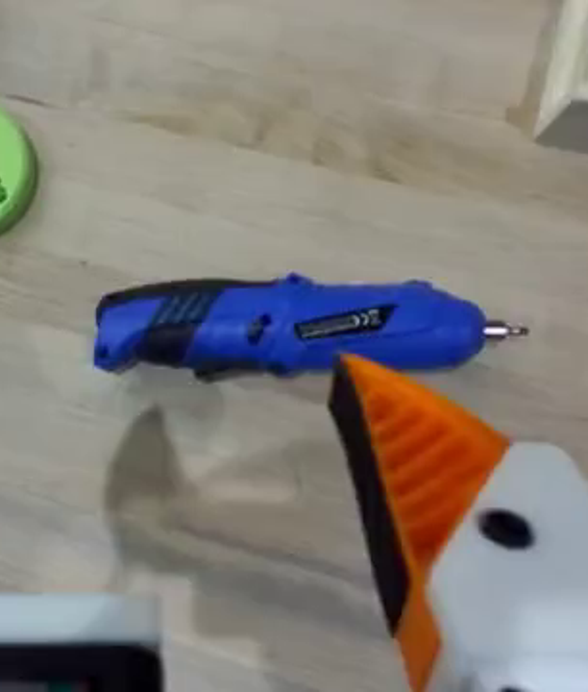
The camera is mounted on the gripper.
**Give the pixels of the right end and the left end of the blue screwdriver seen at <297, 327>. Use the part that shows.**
<527, 327> and <94, 327>

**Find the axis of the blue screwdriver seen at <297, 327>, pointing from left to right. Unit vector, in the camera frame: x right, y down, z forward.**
[1.00, 0.00, 0.05]

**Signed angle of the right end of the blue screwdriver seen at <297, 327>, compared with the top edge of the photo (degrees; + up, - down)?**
0

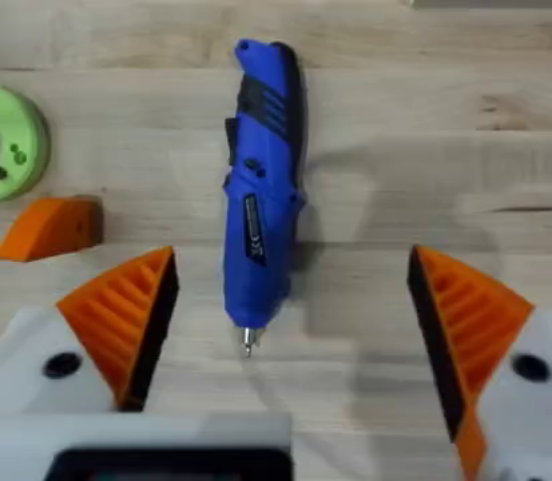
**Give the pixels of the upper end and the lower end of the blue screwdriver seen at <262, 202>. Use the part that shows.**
<275, 41> and <249, 356>

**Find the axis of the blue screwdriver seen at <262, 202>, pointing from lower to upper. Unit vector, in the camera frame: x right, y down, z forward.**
[0.08, -1.00, -0.03]

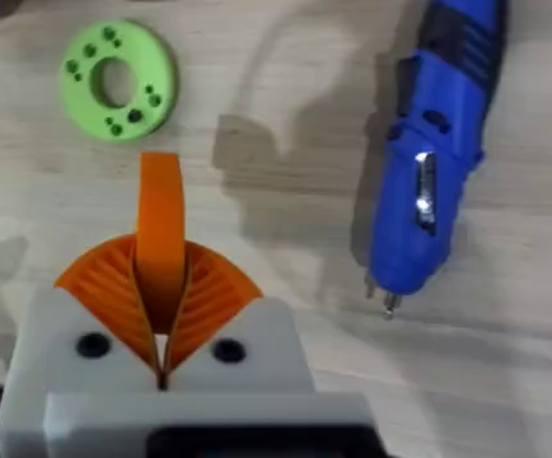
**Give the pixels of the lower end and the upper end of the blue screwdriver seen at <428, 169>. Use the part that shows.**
<388, 316> and <474, 0>

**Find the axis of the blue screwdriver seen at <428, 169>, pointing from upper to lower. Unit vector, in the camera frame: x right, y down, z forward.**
[-0.18, 0.95, 0.24]

